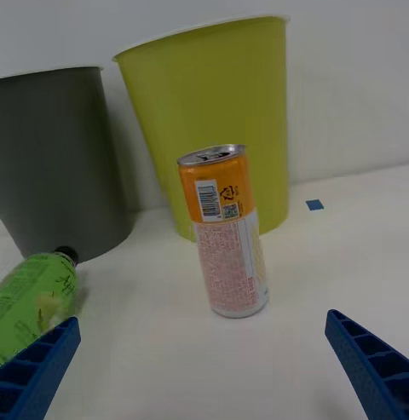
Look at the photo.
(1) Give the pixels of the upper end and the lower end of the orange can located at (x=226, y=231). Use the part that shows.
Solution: (x=210, y=147) and (x=242, y=317)
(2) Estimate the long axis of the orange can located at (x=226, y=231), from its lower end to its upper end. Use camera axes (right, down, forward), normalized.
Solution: x=-0.19, y=-0.91, z=-0.37
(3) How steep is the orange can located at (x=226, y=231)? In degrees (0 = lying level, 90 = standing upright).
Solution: 89 degrees
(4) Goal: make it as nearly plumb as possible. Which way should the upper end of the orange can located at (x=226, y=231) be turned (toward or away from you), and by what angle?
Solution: turn it 1 degree away from me
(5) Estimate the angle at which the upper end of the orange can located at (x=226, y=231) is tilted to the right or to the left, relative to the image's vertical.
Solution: 11 degrees left
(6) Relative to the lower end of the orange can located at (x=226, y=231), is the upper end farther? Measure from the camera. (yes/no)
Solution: no
